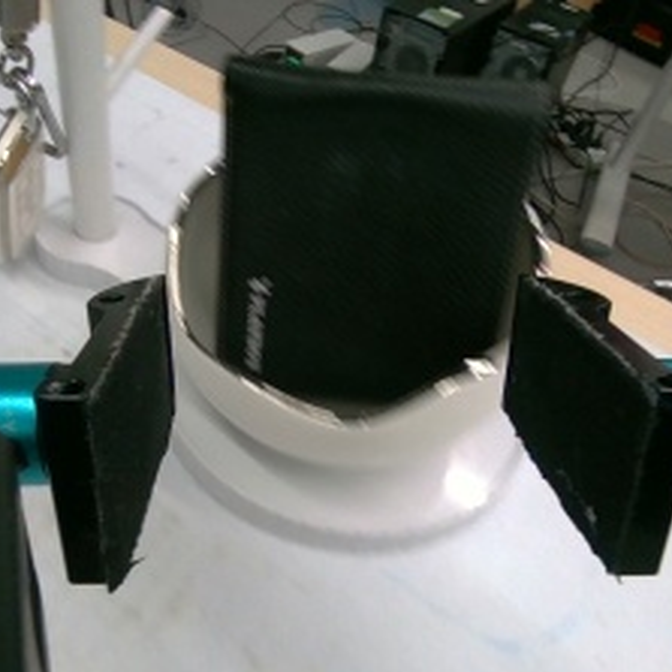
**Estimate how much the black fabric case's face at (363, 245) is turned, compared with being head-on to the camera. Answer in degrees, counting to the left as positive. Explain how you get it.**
Normal (right, down, forward): (-0.06, 0.36, -0.93)
Result: 1

